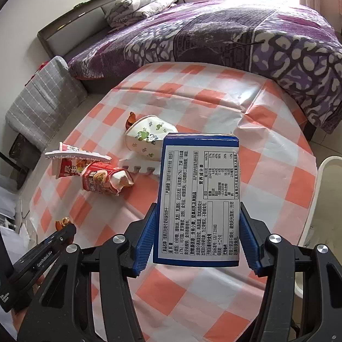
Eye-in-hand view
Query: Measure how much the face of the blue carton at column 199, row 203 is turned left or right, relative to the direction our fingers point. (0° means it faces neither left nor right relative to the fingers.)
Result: 4 degrees left
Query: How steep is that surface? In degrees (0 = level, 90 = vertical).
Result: 14 degrees
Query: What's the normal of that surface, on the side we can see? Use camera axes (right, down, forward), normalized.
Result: x=-0.20, y=-0.29, z=-0.94
